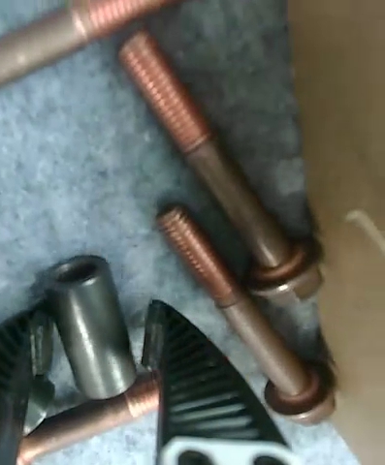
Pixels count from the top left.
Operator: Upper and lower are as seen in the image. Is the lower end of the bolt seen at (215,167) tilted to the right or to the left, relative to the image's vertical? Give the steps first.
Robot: Ends: lower (306,298); upper (128,40)
Result: To the right
